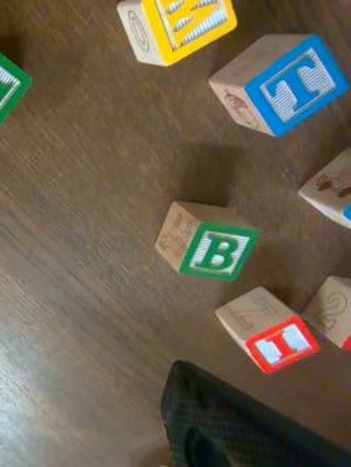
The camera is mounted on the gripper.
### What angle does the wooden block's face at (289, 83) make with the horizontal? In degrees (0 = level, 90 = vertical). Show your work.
Normal (right, down, forward): [0.39, 0.41, -0.82]
Up: [0.39, 0.42, -0.82]
Result: 0°.

